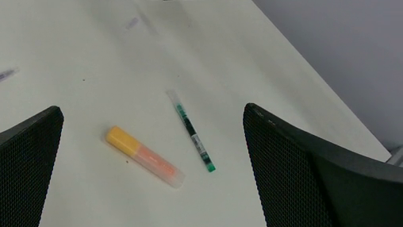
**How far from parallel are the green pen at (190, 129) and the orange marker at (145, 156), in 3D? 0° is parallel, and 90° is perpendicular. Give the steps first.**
Ends: lower (212, 171); upper (170, 89)
Axis, upper to lower (right, down, forward): [0.45, 0.82, -0.34]
Other ends: right (182, 182); left (109, 131)
Other axis, left to right: [0.80, 0.56, 0.23]
Result: 42 deg

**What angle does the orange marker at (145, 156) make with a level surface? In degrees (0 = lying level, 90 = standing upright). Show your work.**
Ends: right (182, 182); left (109, 131)
Axis, left to right (right, down, forward): [0.80, 0.56, 0.23]
Up: [0.49, -0.52, -0.70]
Result: 4 deg

